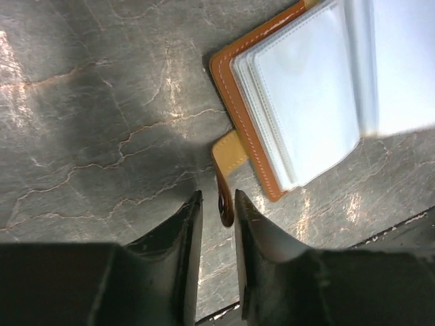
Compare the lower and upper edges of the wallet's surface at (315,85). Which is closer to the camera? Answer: the upper edge
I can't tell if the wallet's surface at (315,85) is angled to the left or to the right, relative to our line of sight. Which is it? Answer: to the right
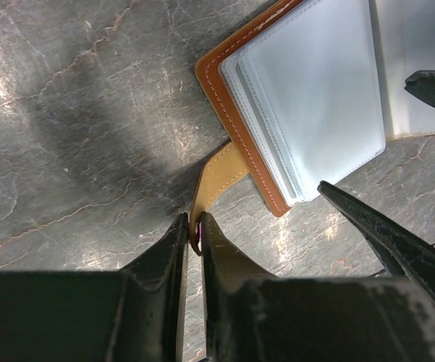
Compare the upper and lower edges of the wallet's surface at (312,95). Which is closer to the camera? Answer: the upper edge
